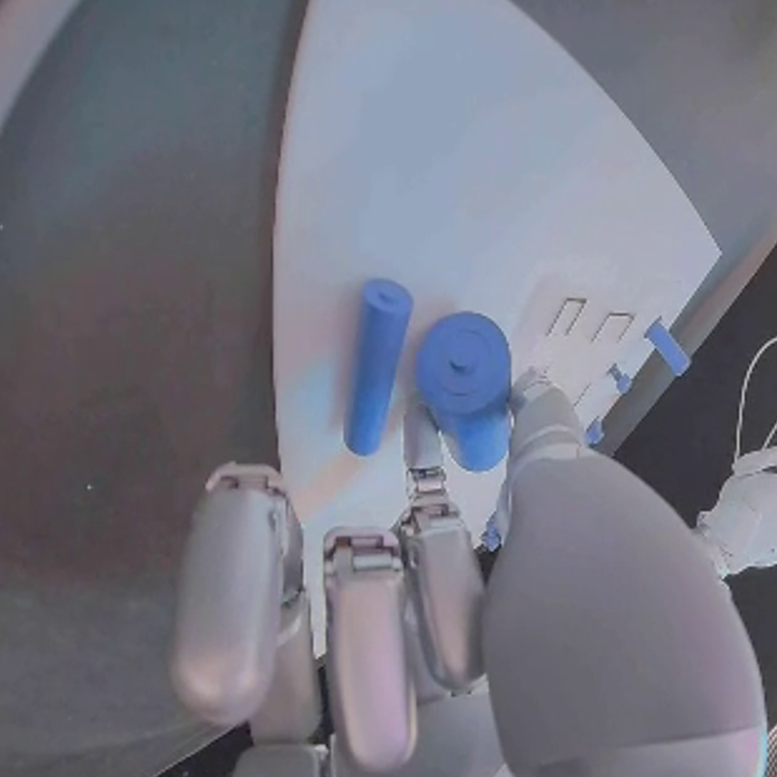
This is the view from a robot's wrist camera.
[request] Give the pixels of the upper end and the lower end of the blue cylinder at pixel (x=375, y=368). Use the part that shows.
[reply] (x=391, y=282) and (x=362, y=455)
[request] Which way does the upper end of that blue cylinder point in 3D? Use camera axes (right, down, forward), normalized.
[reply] (0.18, -0.74, -0.65)
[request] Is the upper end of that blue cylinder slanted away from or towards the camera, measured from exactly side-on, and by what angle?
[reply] 41 deg towards.
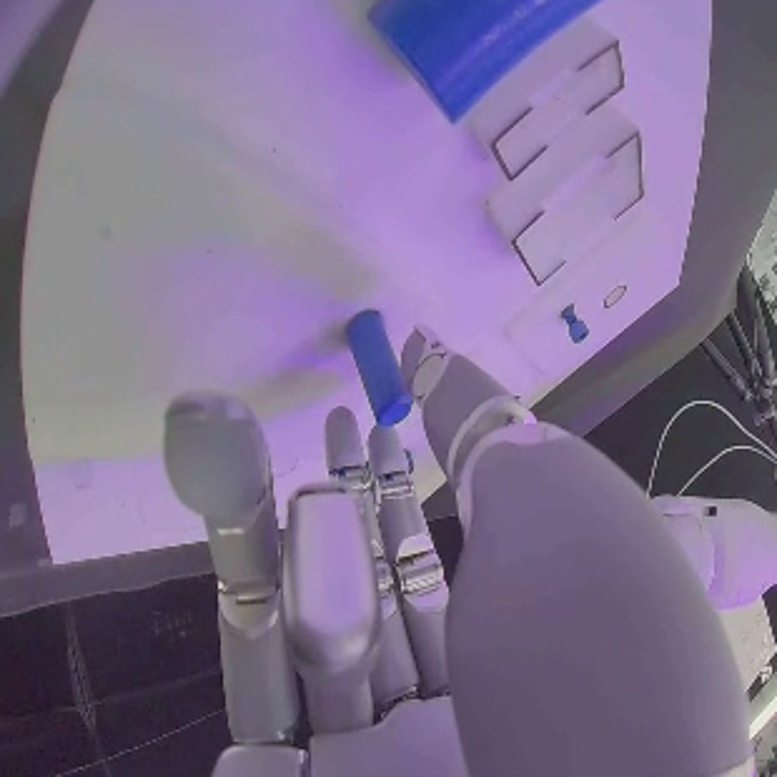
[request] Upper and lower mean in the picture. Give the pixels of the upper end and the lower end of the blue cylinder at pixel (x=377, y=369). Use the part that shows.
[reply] (x=358, y=313) and (x=397, y=423)
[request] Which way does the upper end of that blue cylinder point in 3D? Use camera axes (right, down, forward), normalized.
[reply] (-0.35, -0.76, 0.56)
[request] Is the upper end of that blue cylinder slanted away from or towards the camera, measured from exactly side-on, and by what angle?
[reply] 38 deg away.
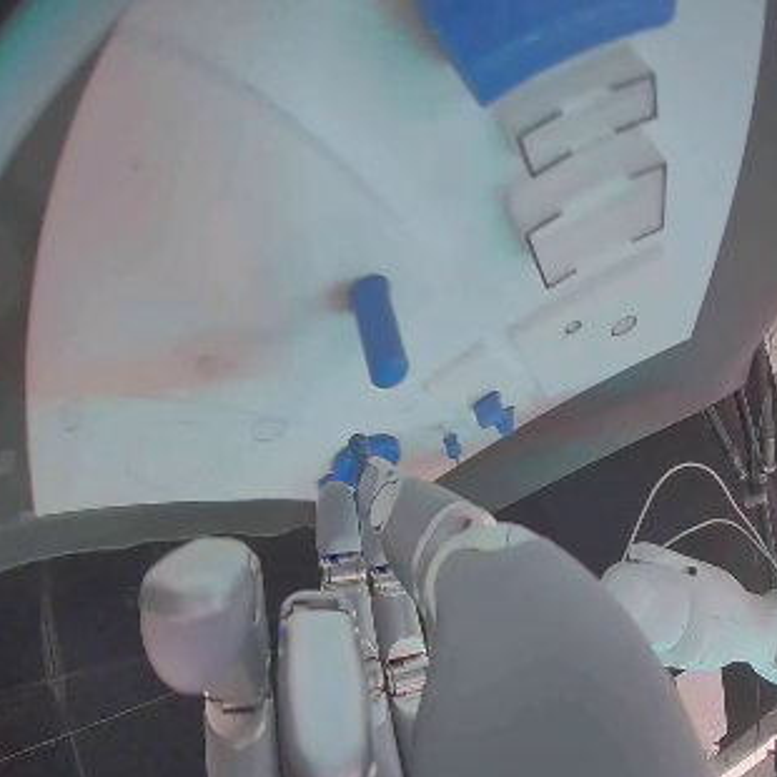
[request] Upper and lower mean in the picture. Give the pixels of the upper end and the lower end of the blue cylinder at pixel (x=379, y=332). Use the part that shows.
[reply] (x=365, y=277) and (x=393, y=386)
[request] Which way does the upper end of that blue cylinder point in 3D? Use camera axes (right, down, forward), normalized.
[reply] (-0.26, -0.79, 0.55)
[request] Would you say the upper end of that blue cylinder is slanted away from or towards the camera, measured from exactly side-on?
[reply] Away.
